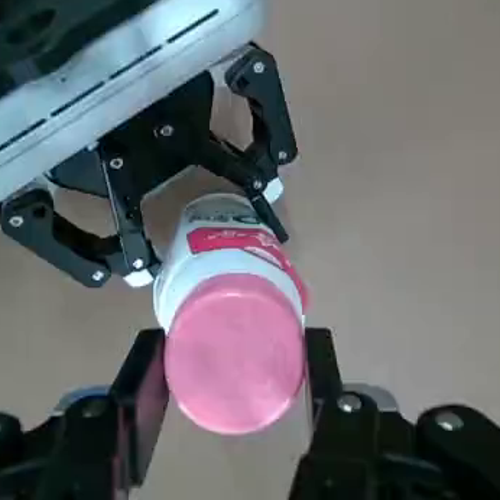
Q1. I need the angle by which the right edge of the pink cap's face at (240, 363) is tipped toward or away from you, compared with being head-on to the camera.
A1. 1° away

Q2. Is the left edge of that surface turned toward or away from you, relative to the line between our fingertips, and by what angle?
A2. 5° toward

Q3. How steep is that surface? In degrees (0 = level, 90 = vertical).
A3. 7°

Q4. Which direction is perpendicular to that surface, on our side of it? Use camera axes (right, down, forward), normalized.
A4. [0.04, 0.06, -1.00]

